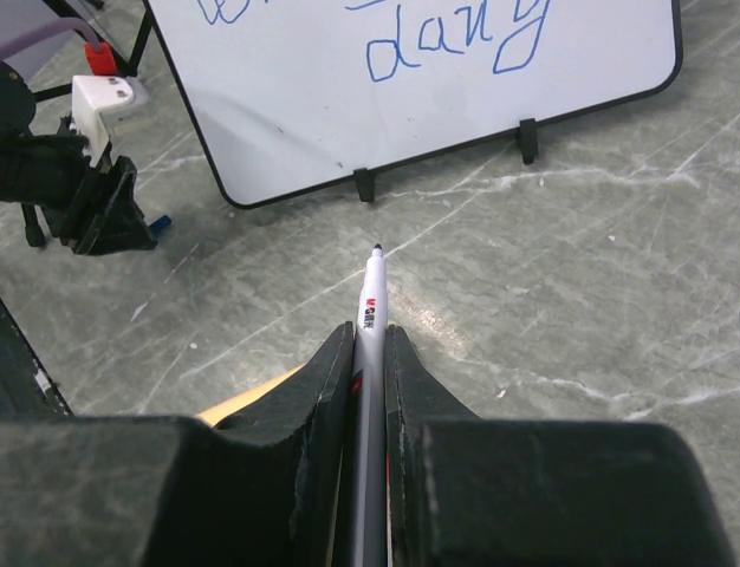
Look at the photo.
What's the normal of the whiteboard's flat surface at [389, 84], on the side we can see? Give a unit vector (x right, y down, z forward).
[-0.15, 0.37, -0.92]

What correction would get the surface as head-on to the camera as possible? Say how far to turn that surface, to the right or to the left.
turn it 7° right

